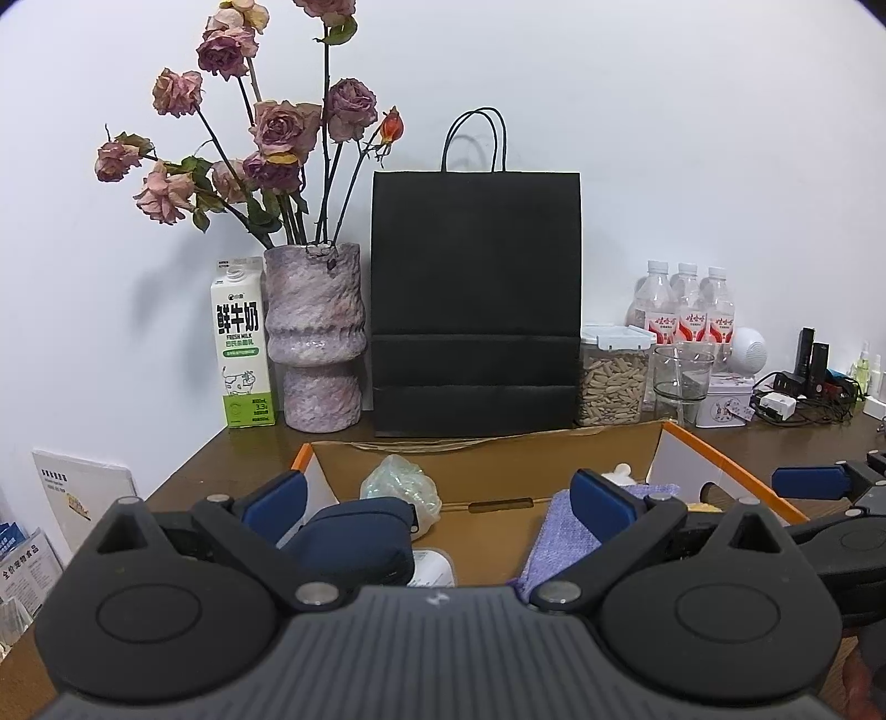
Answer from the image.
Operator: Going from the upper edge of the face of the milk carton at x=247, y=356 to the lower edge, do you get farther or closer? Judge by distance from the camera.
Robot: Farther
